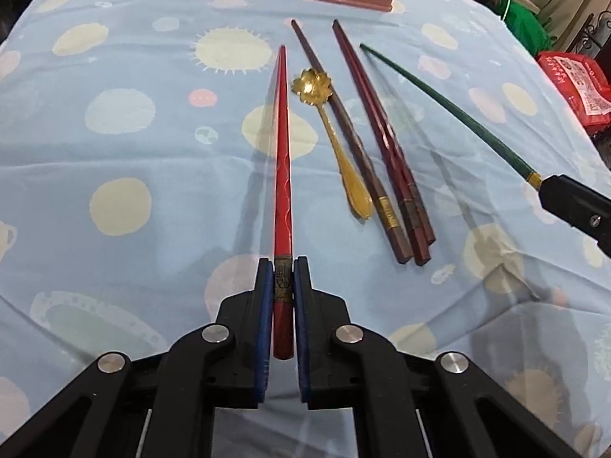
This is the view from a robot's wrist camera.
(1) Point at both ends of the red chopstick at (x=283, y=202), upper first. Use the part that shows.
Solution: (x=282, y=45) and (x=284, y=359)
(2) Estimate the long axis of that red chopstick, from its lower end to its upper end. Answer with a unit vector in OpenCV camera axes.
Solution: (-0.05, -0.76, 0.65)
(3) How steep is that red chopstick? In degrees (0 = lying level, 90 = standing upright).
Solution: 14 degrees
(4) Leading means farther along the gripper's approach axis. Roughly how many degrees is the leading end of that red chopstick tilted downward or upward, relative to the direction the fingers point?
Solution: upward by 25 degrees
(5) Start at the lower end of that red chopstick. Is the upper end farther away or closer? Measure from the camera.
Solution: farther away
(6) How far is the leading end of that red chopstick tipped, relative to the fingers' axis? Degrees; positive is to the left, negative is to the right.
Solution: 0
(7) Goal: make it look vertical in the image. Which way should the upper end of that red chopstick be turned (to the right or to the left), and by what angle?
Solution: 0 degrees
